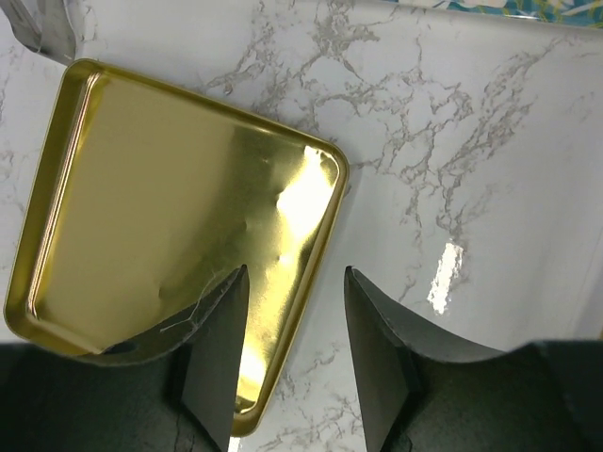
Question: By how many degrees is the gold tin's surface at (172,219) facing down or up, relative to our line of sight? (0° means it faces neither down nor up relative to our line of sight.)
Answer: down by 5 degrees

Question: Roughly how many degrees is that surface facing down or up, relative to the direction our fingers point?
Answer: up by 44 degrees

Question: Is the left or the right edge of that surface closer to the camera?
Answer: the right edge

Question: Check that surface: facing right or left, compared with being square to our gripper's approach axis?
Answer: left

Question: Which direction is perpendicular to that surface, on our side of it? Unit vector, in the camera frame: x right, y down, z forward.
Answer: [-0.19, 0.09, -0.98]

